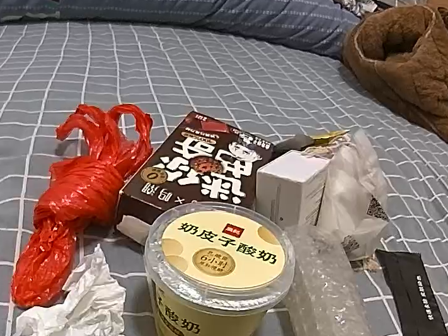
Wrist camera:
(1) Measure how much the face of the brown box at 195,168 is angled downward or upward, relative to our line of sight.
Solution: Up by 53 degrees
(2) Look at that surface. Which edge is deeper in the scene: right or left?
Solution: Right
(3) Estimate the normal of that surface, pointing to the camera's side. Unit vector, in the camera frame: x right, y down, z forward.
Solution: (0.24, -0.78, -0.57)
